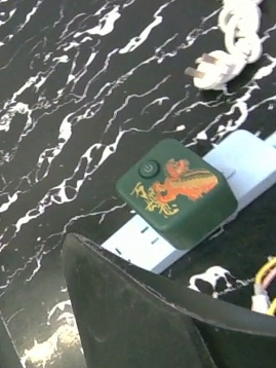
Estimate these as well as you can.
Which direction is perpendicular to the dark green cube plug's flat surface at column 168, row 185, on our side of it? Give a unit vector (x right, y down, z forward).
(-0.32, -0.35, -0.88)
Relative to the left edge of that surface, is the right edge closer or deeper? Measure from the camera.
Closer
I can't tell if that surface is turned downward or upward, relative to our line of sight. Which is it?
Up
